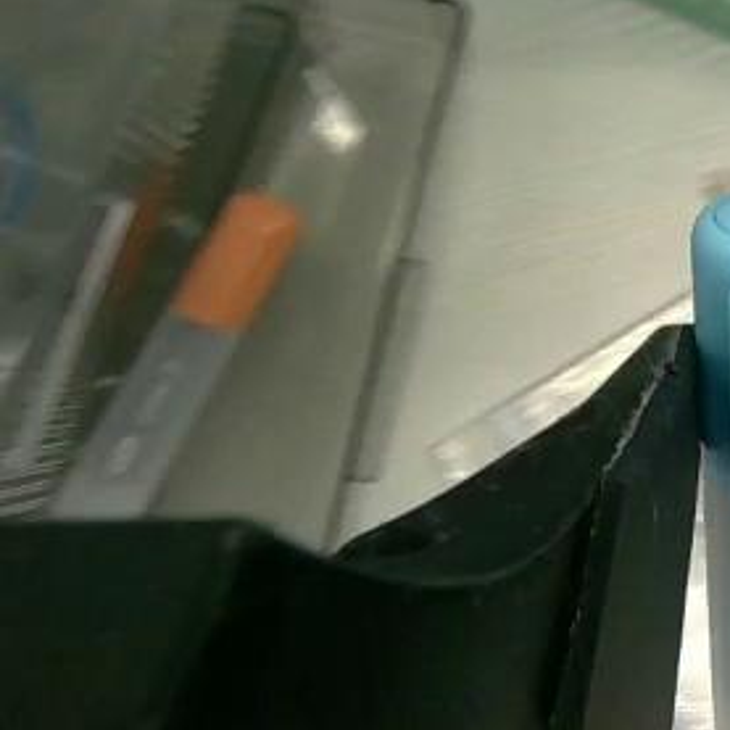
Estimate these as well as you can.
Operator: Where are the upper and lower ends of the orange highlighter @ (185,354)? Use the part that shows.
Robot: (276,200) and (83,525)
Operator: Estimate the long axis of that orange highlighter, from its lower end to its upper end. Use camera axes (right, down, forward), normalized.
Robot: x=0.45, y=-0.89, z=-0.07
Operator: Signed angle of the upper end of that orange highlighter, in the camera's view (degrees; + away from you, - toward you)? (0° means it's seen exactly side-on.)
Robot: -7
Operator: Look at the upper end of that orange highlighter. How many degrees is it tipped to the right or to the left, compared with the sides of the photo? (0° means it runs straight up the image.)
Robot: 31 deg right
